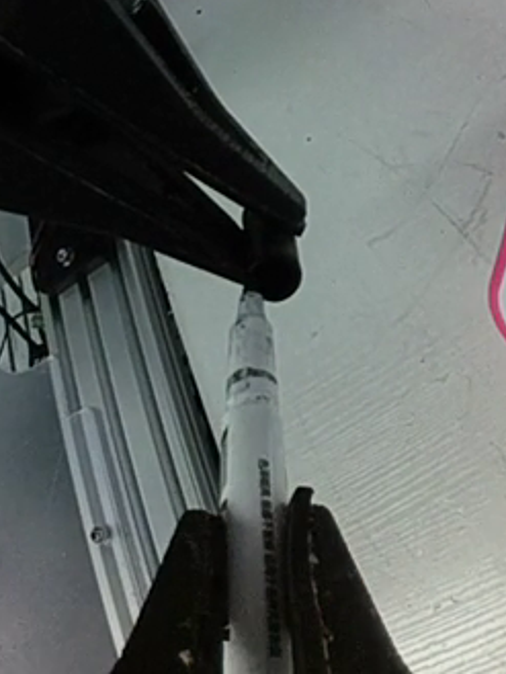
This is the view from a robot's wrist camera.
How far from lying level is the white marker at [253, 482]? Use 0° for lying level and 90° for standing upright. 27 degrees
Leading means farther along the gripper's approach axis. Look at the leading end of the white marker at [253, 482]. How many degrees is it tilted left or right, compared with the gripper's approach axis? 0 degrees
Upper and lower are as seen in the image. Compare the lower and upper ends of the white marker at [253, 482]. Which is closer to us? The lower end
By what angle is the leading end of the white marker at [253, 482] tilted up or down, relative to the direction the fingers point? Up by 3 degrees
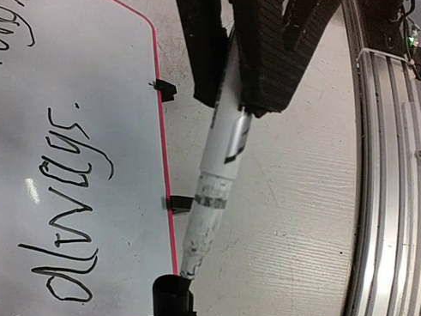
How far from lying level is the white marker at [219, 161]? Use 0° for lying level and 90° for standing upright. 26 degrees
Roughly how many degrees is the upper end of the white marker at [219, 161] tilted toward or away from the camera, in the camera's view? Toward the camera by 4 degrees
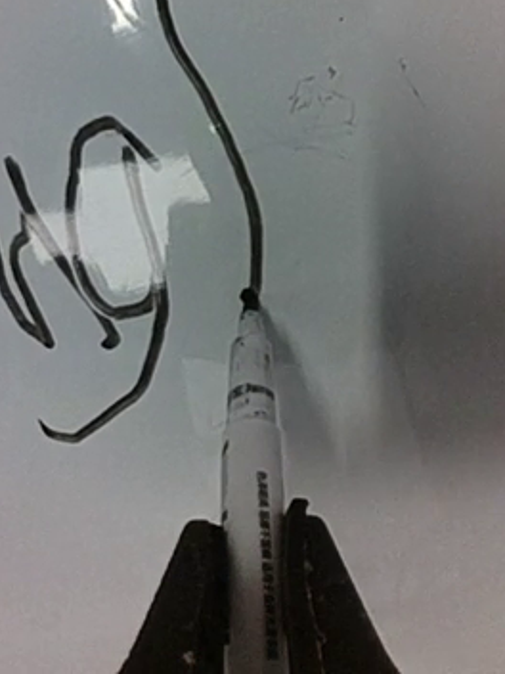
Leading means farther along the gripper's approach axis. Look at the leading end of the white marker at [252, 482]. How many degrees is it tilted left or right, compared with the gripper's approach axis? 0 degrees
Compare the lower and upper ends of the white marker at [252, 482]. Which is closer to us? The lower end
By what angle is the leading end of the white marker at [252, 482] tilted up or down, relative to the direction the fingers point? Down by 4 degrees
